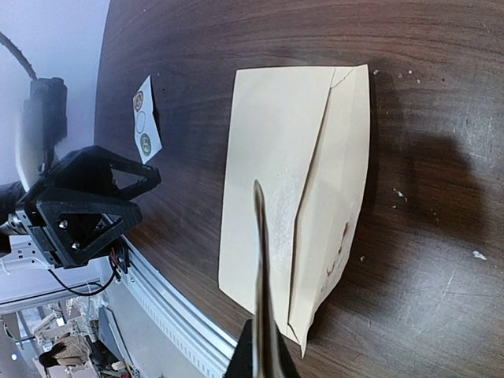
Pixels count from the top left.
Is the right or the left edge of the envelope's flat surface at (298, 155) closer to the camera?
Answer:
the right edge
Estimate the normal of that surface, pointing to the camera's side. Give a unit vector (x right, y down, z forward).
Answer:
x=-0.69, y=0.11, z=-0.72
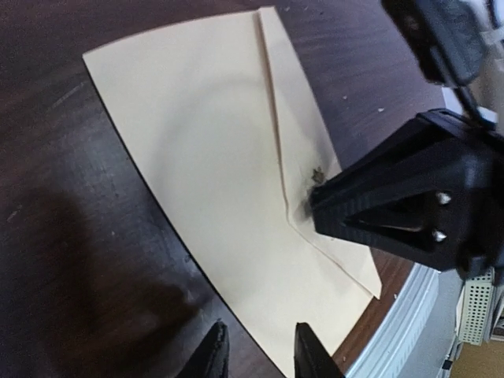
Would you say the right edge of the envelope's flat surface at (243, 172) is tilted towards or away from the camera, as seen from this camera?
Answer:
away from the camera
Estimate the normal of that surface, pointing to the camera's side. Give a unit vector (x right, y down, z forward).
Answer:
x=0.58, y=-0.04, z=-0.81
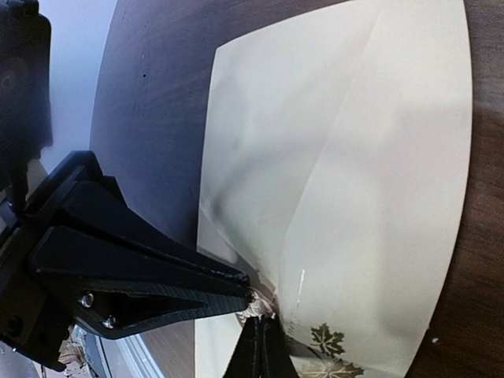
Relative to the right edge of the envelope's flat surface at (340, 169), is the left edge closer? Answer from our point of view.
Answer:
no
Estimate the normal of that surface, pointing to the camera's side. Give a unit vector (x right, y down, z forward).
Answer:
x=-0.75, y=-0.02, z=-0.66
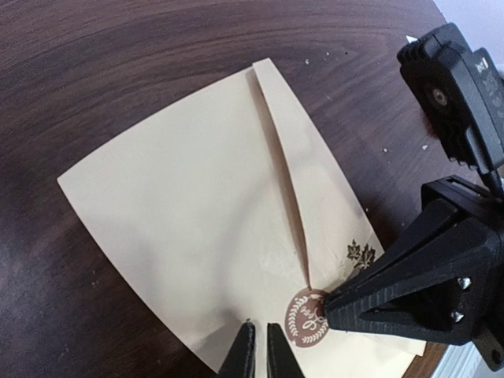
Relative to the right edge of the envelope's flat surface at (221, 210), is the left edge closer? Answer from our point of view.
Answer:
yes
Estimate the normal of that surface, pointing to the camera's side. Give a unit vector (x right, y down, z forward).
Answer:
x=0.40, y=-0.15, z=-0.90
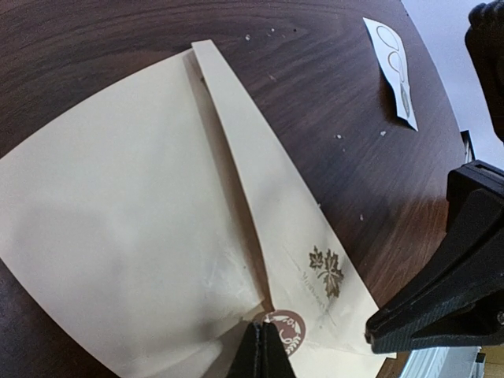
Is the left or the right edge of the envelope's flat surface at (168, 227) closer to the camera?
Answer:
the left edge
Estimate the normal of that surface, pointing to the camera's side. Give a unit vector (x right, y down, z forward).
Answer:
x=0.54, y=-0.15, z=-0.83
